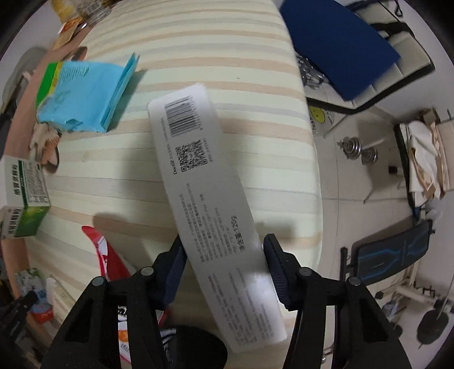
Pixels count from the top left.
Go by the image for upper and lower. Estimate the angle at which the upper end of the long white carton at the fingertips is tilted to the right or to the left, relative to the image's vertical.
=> left by 16°
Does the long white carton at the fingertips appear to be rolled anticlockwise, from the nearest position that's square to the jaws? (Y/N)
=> Y
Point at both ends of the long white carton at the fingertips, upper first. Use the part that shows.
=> (179, 88) and (256, 350)
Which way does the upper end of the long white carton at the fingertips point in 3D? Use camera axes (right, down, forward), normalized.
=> x=-0.28, y=-0.95, z=0.16
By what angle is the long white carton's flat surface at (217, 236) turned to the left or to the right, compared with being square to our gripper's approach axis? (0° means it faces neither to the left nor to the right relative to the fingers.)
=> left by 2°
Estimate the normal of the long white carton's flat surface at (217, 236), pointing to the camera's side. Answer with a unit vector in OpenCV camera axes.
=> x=-0.01, y=-0.16, z=-0.99
